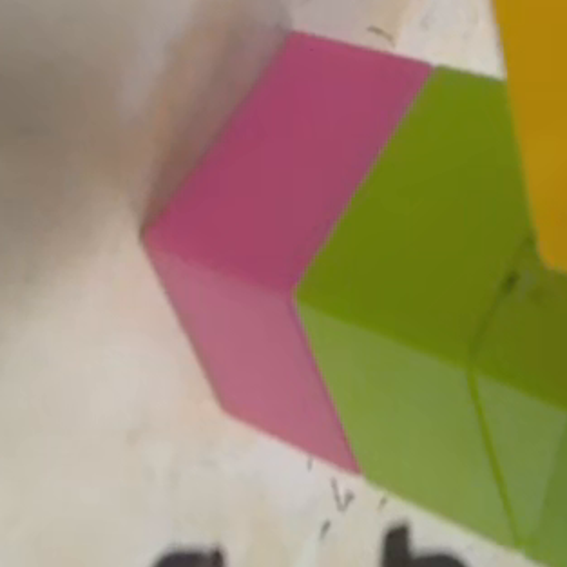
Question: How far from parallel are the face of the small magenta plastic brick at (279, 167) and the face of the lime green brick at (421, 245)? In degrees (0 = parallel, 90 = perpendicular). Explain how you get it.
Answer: Normal (right, down, forward): x=-0.28, y=-0.54, z=-0.80
Other normal: x=-0.28, y=-0.54, z=-0.80
Result: 0 degrees.

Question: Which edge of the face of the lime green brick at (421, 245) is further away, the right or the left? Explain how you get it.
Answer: Normal (right, down, forward): x=-0.28, y=-0.54, z=-0.80
Result: Left.

